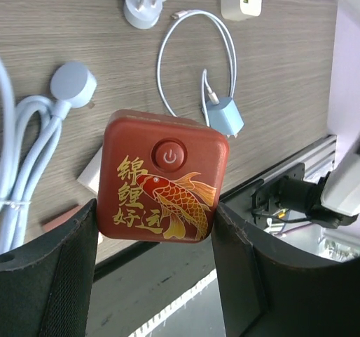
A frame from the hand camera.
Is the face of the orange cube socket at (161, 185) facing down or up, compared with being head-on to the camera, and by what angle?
16° down
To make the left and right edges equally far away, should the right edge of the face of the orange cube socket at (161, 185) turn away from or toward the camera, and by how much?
turn it 7° toward the camera
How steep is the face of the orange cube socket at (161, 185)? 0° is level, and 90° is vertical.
33°
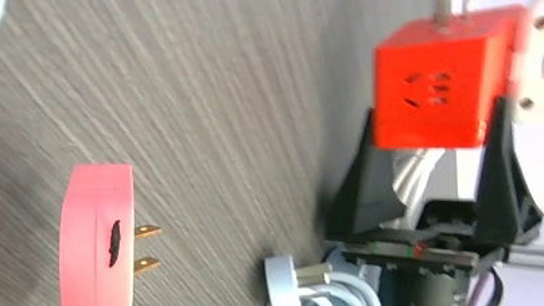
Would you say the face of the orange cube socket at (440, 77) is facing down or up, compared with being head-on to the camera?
down
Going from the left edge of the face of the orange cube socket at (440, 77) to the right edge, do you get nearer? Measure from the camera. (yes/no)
yes
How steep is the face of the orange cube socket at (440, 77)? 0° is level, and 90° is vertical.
88°
